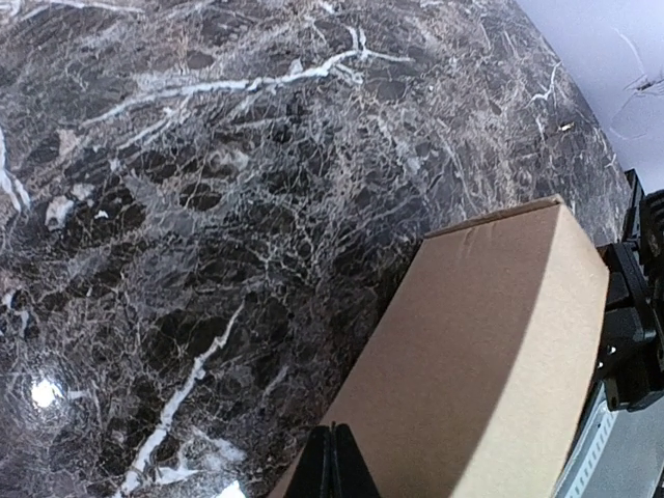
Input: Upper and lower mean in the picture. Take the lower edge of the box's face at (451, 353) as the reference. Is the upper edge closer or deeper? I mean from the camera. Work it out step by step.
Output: Normal (right, down, forward): (-0.73, -0.64, -0.26)
Result: Deeper
